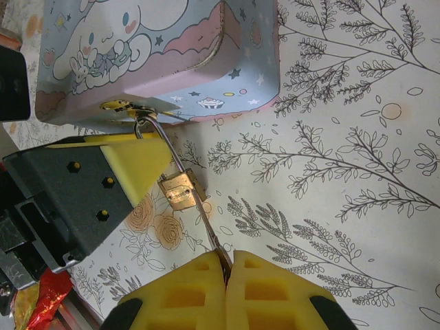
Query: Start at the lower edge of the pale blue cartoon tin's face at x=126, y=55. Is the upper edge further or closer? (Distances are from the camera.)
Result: Further.
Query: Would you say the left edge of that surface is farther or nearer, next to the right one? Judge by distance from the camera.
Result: Farther.
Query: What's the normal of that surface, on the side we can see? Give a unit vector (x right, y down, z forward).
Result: x=-0.55, y=-0.11, z=-0.83
